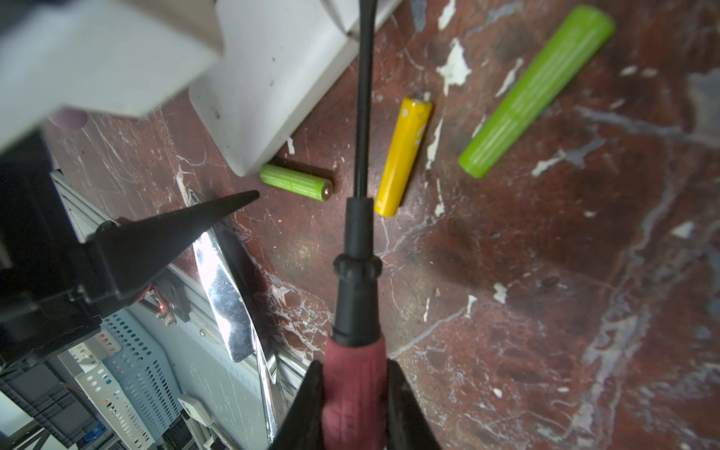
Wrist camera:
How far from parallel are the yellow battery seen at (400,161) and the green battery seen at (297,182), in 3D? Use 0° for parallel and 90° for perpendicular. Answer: 79 deg.
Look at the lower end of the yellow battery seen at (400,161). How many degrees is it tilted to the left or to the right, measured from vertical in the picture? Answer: 16 deg left.
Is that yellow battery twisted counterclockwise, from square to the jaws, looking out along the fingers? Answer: No.
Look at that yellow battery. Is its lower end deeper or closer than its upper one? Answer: Deeper.
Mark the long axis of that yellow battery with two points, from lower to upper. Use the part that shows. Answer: (384,216) and (418,99)
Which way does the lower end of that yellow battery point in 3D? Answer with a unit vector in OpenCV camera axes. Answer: [-0.19, 0.79, 0.59]
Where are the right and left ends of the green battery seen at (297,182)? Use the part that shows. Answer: (332,193) and (260,172)
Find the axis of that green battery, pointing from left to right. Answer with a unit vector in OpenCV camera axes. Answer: [0.86, 0.28, -0.42]
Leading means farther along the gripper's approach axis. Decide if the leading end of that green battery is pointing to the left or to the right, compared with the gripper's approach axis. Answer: Left.
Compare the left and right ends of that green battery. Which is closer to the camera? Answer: Right.
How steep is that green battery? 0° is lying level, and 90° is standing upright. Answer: 0 deg.
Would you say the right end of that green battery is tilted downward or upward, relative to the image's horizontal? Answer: Down.
